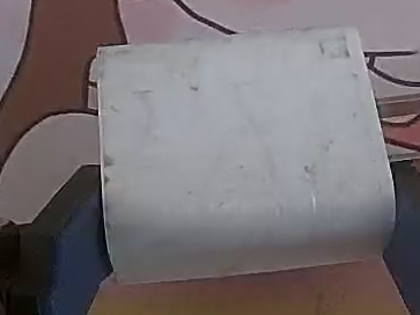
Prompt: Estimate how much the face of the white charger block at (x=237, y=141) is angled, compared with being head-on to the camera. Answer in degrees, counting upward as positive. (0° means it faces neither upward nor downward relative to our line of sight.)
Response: 26

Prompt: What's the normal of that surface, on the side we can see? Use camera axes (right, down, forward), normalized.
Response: (-0.03, -0.42, -0.91)

